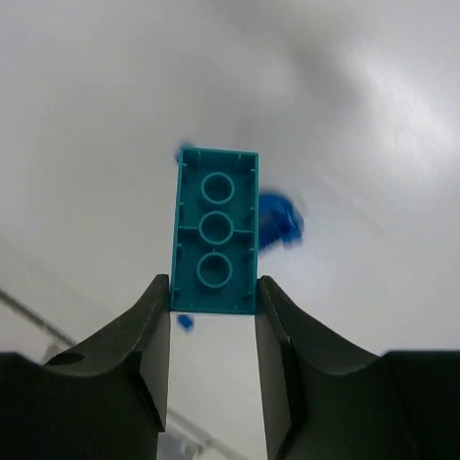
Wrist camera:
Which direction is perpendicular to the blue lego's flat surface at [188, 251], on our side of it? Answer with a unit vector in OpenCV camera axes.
(0.09, -0.30, -0.95)
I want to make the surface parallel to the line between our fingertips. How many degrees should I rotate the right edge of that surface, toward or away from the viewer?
turn it 4 degrees toward the viewer
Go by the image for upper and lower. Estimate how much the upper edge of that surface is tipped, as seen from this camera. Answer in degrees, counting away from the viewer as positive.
14
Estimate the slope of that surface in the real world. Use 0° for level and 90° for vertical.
44 degrees
